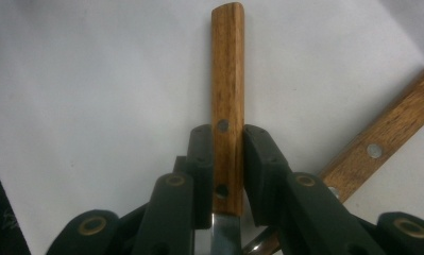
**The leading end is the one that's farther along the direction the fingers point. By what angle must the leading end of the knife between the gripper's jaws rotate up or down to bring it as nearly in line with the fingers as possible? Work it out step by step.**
Ends: upper (x=227, y=3); lower (x=227, y=254)
Axis, lower to upper (right, down, forward): [0.01, -0.99, 0.11]
Fingers: [-0.03, -0.31, 0.95]
Result: Turn it 66° down.

